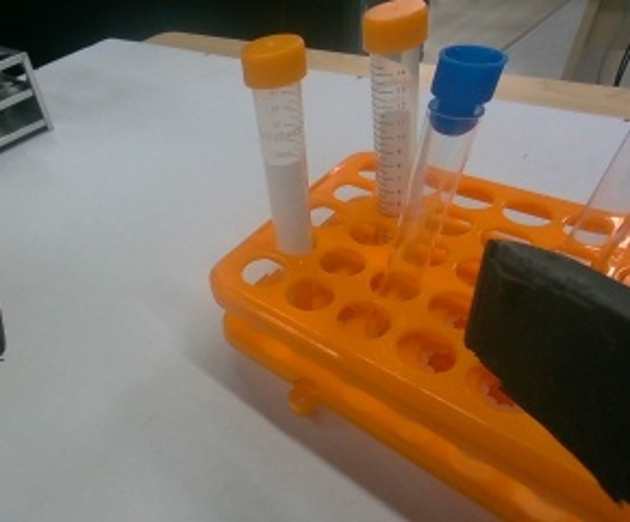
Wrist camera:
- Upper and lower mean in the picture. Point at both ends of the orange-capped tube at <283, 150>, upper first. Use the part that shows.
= <270, 36> and <295, 255>
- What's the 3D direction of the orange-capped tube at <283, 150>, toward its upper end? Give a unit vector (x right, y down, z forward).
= [-0.06, -0.74, -0.67]
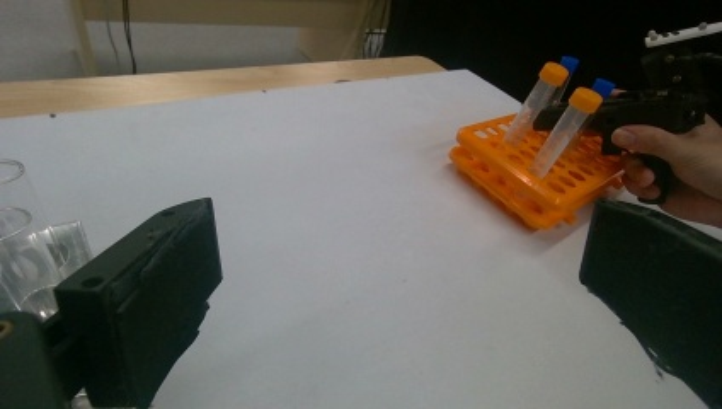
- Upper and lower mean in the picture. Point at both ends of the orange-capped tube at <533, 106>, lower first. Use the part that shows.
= <509, 143> and <560, 65>
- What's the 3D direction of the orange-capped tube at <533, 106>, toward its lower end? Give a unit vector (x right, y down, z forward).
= [-0.20, 0.63, 0.75]
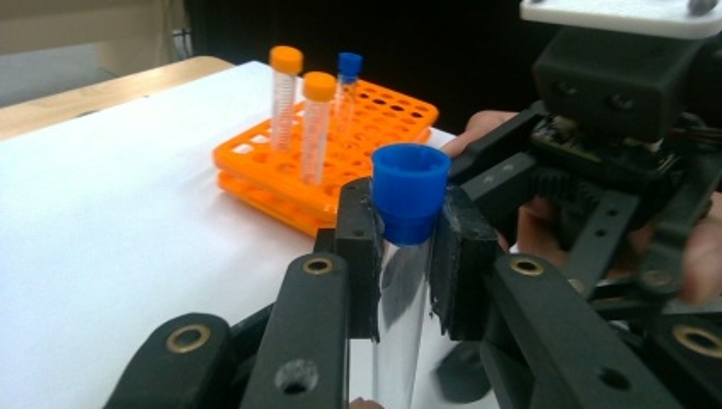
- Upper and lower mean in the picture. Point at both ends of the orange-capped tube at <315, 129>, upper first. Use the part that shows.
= <320, 73> and <310, 183>
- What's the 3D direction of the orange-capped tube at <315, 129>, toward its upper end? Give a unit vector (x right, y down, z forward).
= [0.16, -0.71, -0.68]
